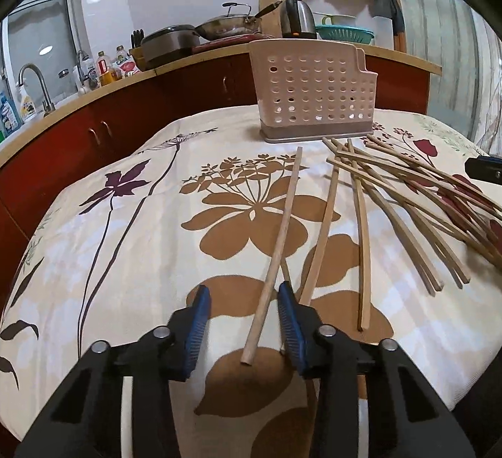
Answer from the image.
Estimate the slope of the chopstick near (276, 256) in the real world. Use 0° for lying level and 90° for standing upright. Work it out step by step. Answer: Ends: lower (245, 364); upper (300, 146)
Axis, upper to lower (right, down, forward): [-0.27, 0.70, -0.66]
Up: [-0.12, -0.70, -0.71]
Result: 1 degree
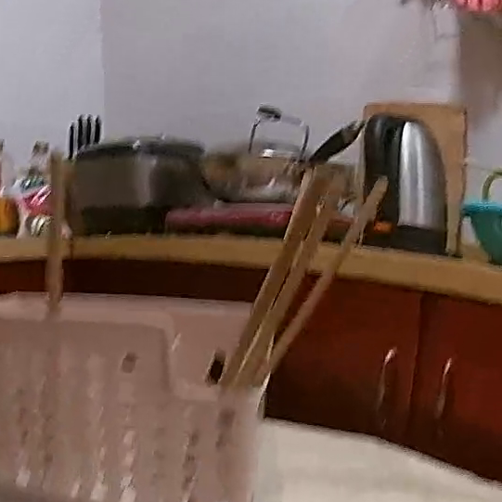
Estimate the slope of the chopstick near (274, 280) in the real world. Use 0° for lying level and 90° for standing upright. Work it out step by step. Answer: Ends: lower (223, 387); upper (322, 172)
Axis, upper to lower (right, down, forward): [-0.32, 0.76, 0.56]
Up: [0.04, -1.00, -0.02]
Result: 52 degrees
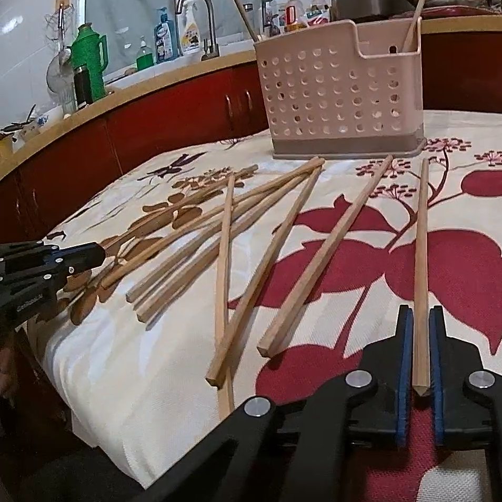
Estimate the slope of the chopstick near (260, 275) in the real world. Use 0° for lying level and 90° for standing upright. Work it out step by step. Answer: Ends: lower (212, 385); upper (320, 169)
Axis, upper to lower (right, down, forward): [-0.37, 0.57, -0.73]
Up: [-0.33, -0.81, -0.49]
Result: 1 degree
